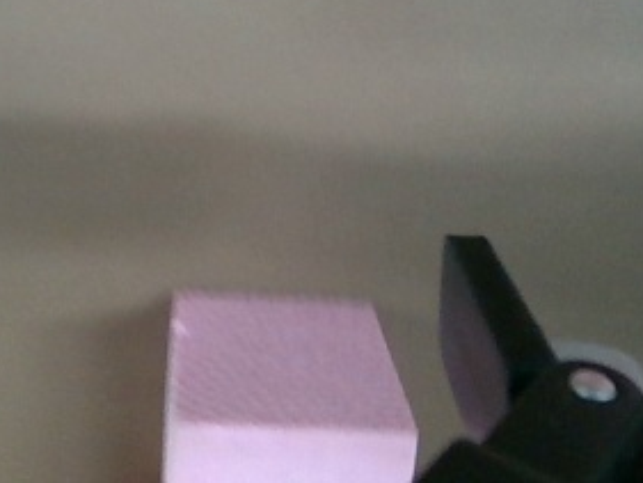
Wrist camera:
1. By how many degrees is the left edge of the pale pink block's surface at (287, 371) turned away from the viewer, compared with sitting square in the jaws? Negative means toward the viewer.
-6
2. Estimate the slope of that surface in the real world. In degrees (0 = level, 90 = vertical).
87°.
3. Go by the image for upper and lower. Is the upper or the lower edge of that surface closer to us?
Lower.
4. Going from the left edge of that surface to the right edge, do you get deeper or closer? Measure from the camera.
Deeper.
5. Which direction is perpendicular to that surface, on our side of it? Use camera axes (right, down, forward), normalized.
[0.11, -0.91, -0.40]
